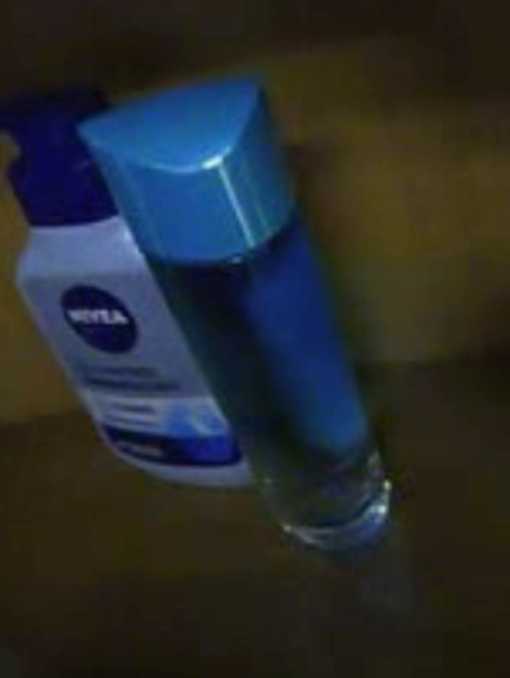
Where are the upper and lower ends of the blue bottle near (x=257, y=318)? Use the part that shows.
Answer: (x=167, y=90) and (x=358, y=546)
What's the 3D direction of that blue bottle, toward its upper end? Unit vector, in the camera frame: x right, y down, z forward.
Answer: (-0.31, -0.78, -0.55)
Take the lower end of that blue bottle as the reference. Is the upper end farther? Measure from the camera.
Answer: No
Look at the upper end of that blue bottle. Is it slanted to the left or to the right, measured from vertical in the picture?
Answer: Left
